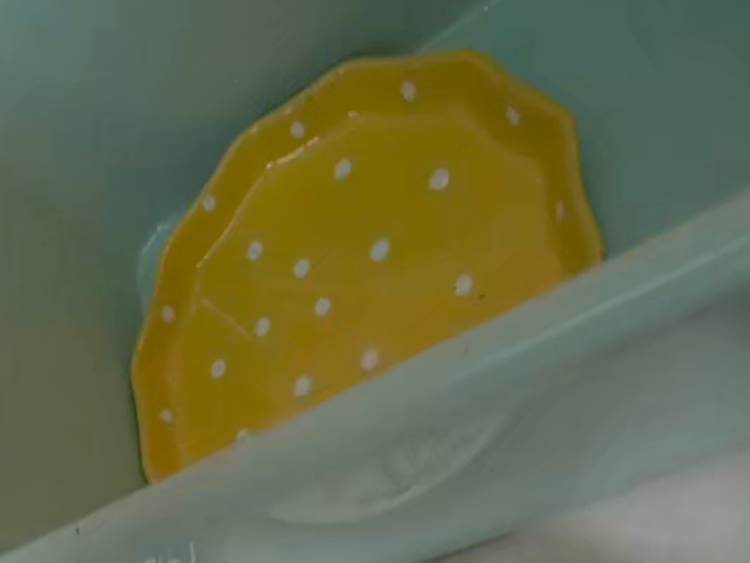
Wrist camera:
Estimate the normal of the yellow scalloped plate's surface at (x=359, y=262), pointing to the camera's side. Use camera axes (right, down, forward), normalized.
(-0.37, -0.39, -0.84)
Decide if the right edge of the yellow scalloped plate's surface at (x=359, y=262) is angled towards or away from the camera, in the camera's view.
Towards
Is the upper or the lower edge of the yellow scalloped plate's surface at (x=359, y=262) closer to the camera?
Lower
